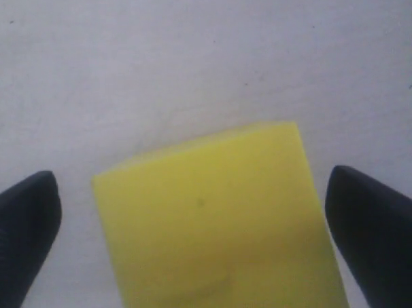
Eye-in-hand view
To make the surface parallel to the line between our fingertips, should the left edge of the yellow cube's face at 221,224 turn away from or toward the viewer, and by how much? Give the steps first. Normal (right, down, forward): [0.02, 0.00, -1.00]
Line between the fingertips: [1.00, 0.03, 0.08]
Result: Turn it 3° toward the viewer
